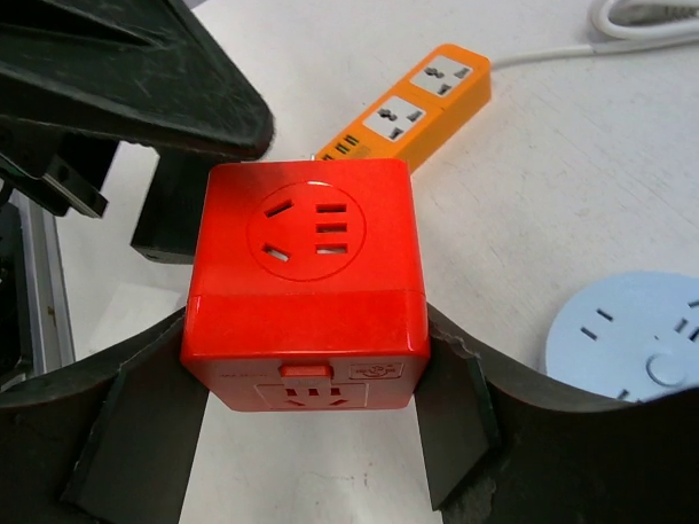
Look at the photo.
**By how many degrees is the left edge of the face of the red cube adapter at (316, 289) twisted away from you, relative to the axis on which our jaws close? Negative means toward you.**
1

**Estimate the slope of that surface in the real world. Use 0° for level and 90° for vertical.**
16°

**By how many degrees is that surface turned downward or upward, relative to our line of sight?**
up by 25°

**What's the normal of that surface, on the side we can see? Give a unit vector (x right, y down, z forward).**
x=0.02, y=-0.47, z=-0.88

